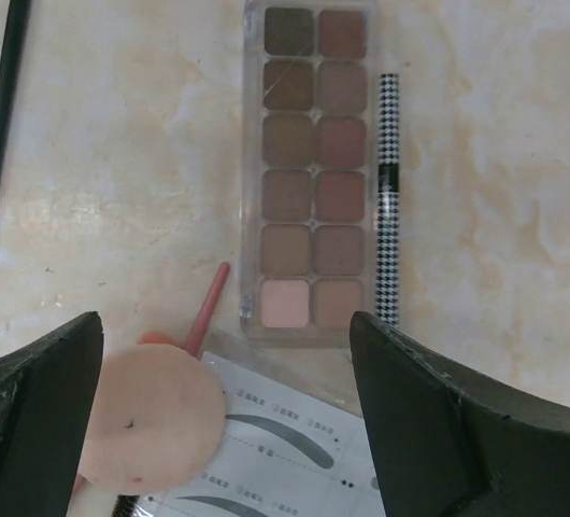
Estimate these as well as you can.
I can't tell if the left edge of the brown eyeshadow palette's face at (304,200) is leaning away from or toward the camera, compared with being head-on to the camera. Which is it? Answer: toward
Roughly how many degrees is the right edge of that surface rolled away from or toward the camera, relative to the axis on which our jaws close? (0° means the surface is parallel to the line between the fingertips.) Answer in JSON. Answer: {"direction": "away", "degrees": 3}
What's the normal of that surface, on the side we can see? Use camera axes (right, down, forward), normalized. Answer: [0.16, 0.04, -0.99]
